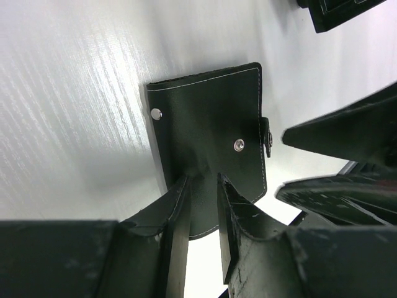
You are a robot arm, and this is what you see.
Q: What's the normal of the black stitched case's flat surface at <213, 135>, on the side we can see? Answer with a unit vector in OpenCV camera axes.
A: [0.58, 0.22, -0.79]
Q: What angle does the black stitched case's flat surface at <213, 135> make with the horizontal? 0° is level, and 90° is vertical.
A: 3°.
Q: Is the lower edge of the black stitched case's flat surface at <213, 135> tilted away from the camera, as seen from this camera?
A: Yes.
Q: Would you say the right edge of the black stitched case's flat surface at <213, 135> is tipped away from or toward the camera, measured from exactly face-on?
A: Away.
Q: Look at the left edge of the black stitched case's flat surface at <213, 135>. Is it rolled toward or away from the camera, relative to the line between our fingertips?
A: Toward.
